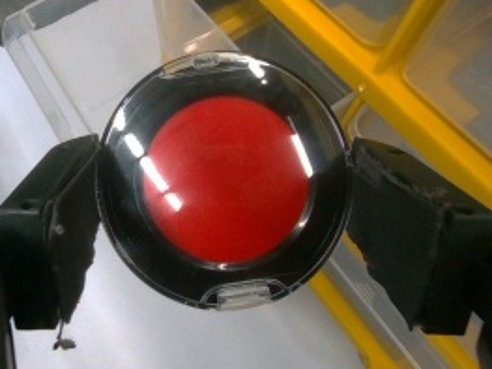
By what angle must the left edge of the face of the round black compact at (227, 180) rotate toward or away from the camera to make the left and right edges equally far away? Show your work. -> Normal (right, down, forward): (0.13, 0.03, -0.99)
Result: Turn it 5° away from the camera.
